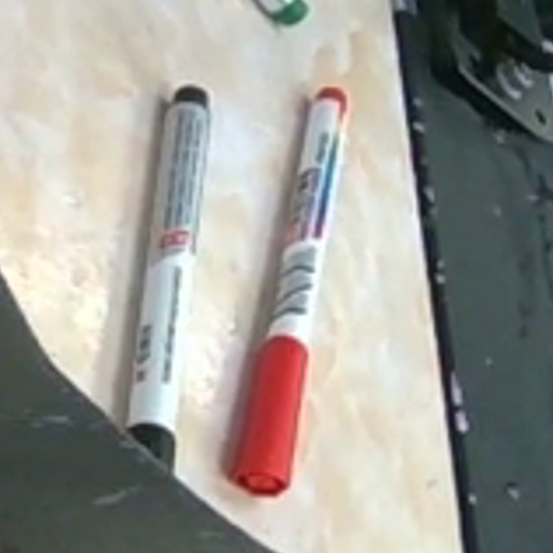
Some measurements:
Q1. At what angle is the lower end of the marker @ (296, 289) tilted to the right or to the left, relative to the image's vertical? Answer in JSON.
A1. {"direction": "left", "degrees": 11}

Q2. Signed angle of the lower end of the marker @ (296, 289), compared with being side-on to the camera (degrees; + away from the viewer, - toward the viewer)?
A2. -46

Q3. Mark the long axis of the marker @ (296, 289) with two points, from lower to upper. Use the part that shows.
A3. (257, 495) and (333, 88)

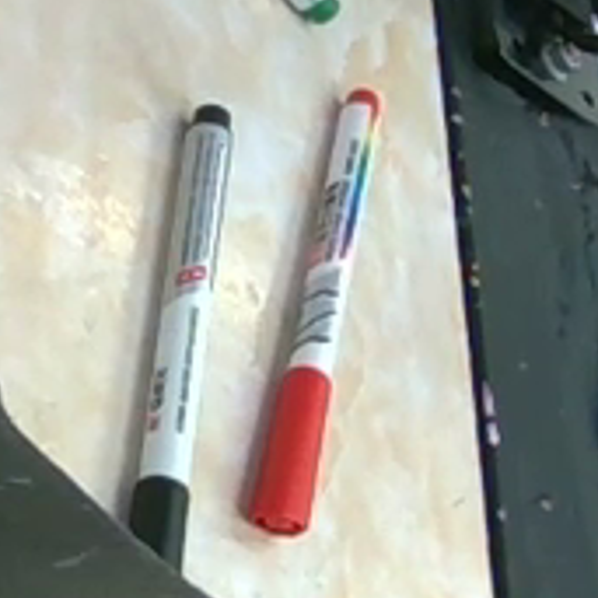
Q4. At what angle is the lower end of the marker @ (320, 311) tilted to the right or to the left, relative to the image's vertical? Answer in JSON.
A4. {"direction": "left", "degrees": 11}

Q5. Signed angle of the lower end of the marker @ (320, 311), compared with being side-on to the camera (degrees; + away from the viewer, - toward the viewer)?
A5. -42

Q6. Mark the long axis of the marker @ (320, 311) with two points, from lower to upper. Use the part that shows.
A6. (276, 533) and (363, 91)

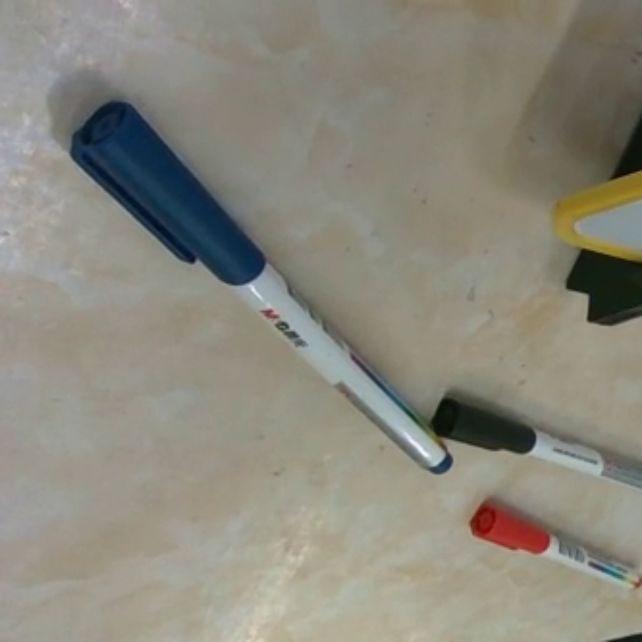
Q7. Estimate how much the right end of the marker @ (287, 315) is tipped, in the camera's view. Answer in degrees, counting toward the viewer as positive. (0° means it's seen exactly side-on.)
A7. -42

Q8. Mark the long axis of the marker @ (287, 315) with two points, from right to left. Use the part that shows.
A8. (447, 469) and (80, 117)

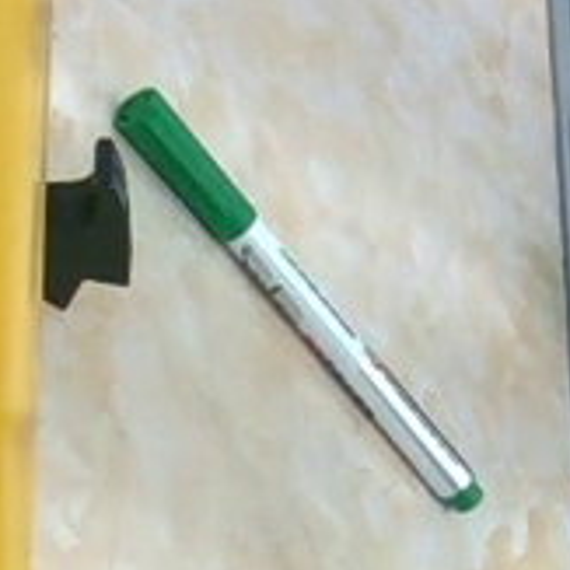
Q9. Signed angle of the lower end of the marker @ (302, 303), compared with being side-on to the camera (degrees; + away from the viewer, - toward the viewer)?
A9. 21

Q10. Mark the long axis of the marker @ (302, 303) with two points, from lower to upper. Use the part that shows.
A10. (474, 507) and (127, 99)

